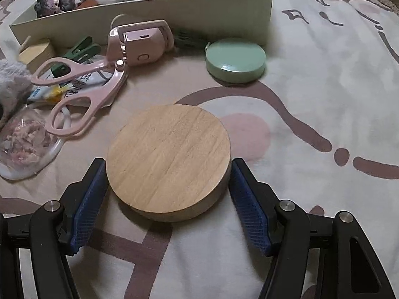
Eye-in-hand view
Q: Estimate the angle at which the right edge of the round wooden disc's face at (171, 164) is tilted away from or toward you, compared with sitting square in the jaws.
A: Toward by 11°
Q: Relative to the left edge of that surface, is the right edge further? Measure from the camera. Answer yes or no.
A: No
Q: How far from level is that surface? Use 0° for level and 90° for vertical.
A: 4°
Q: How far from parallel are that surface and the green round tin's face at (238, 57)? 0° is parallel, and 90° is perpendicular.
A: 2°
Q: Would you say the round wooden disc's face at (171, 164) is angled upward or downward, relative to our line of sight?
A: Up
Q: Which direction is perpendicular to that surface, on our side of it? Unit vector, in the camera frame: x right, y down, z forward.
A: [-0.08, -0.46, -0.88]
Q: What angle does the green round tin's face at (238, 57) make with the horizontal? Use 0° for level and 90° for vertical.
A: 2°
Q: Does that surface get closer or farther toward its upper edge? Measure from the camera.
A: Farther
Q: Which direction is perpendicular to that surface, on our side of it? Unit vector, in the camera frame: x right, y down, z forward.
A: [-0.04, -0.48, -0.88]
